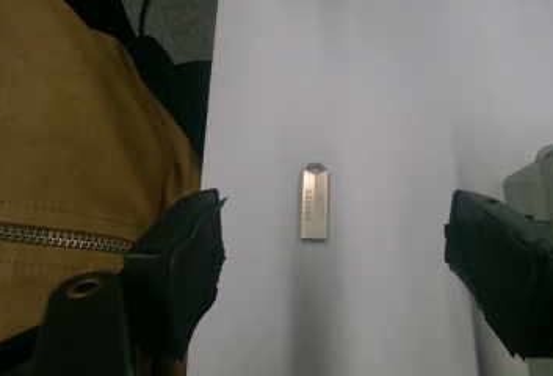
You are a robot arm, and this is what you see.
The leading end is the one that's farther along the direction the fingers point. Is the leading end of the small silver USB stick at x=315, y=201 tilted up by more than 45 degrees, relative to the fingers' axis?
Yes

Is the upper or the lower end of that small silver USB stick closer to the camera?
Lower

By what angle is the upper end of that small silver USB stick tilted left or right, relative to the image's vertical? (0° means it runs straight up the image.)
Right by 1 degree

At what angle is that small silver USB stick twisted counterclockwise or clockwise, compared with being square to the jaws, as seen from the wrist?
Clockwise by 1 degree

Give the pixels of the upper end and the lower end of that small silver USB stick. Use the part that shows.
x=315, y=163 and x=314, y=240

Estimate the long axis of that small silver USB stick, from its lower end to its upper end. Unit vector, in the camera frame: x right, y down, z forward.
x=0.04, y=-0.97, z=0.26

